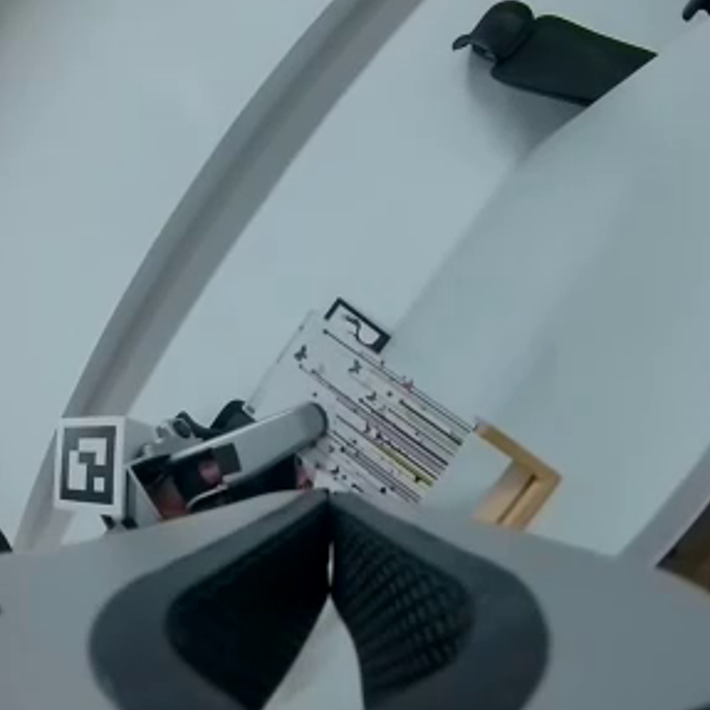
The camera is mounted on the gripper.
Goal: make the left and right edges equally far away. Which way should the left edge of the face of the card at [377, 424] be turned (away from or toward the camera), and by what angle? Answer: Turn it toward the camera by 4 degrees
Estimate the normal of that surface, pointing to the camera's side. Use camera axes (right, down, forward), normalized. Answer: x=-0.12, y=-0.07, z=-0.99
